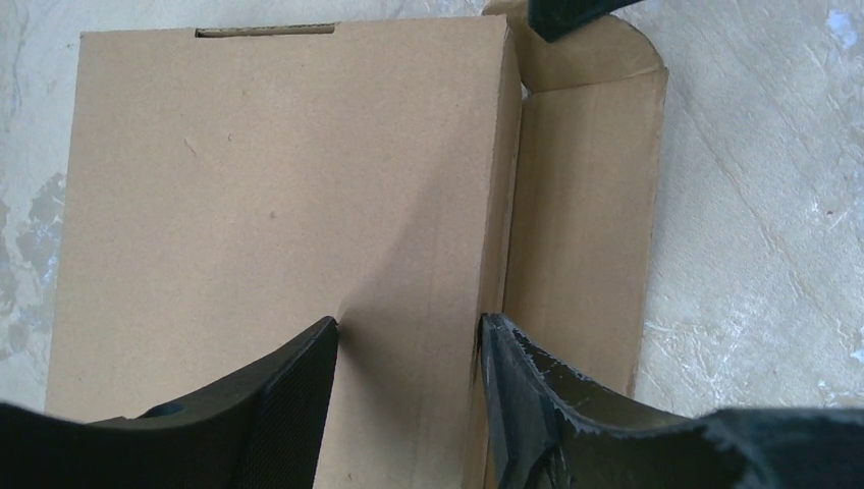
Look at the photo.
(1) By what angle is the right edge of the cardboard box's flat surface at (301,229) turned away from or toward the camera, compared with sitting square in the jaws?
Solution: 15° toward.
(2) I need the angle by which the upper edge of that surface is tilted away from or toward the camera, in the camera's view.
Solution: 4° away.
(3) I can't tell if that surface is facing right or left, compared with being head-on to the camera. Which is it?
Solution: Left.
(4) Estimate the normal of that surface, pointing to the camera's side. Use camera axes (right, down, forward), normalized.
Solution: x=-0.26, y=-0.03, z=-0.97
